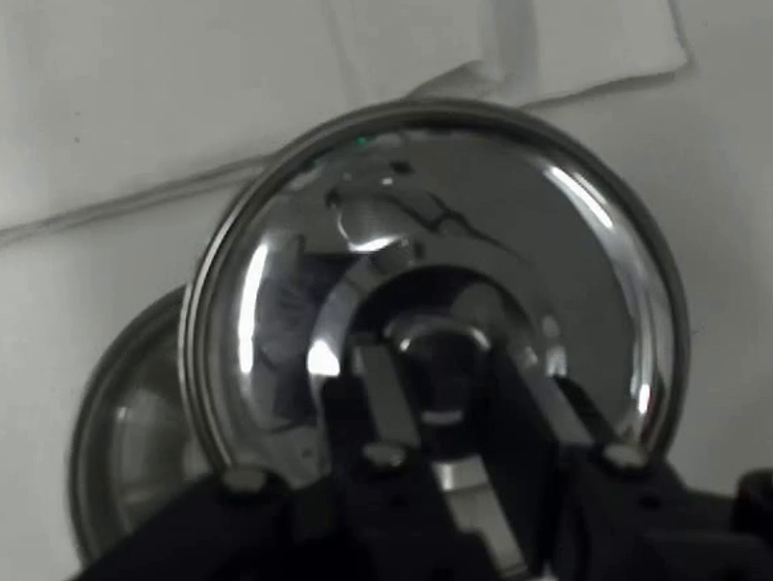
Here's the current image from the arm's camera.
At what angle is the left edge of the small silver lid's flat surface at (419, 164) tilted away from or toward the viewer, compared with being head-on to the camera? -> toward the viewer by 9 degrees
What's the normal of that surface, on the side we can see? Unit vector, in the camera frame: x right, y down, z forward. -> (0.12, -0.04, -0.99)
